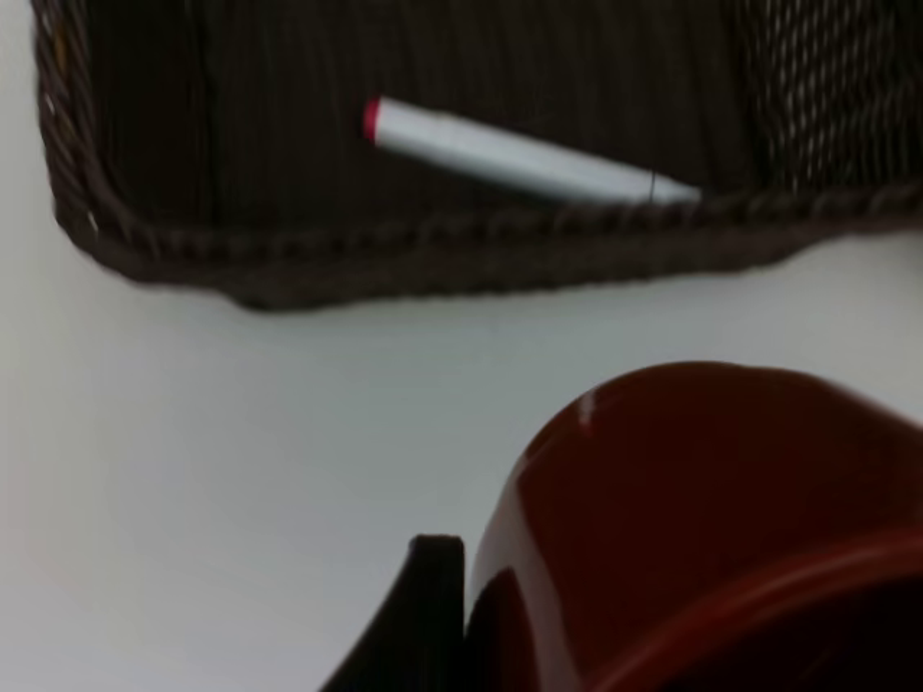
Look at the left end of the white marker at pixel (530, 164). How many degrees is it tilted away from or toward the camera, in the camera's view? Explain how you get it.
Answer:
Ends: left (363, 123); right (697, 204)
Axis, right to left (right, down, forward): (-0.97, -0.22, -0.07)
Result: toward by 6 deg
